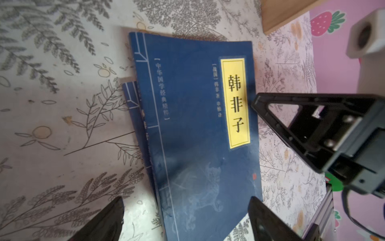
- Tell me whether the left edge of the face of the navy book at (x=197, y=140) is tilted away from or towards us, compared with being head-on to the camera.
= Towards.
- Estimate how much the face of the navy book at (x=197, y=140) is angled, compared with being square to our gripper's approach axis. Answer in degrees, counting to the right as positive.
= 31
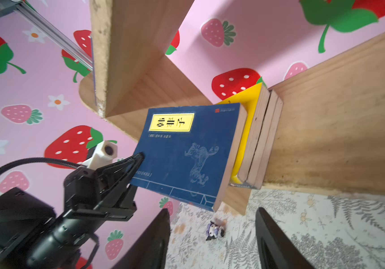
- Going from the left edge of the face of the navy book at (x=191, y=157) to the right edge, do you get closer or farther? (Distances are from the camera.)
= Closer.
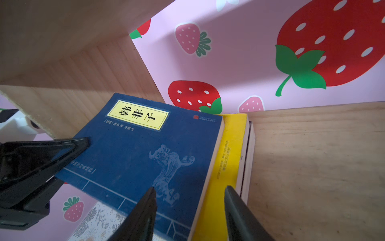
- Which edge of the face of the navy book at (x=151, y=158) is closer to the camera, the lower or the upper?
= Lower.
